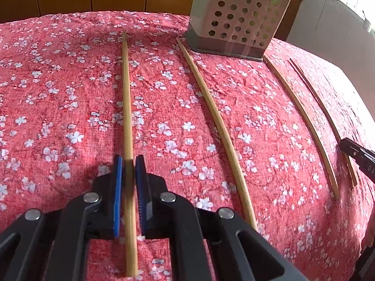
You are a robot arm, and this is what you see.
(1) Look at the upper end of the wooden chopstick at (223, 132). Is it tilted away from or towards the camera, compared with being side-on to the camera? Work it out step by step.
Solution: Ends: upper (176, 38); lower (252, 231)
Axis, lower to upper (right, down, forward): [-0.25, -0.85, 0.45]
Result: Away.
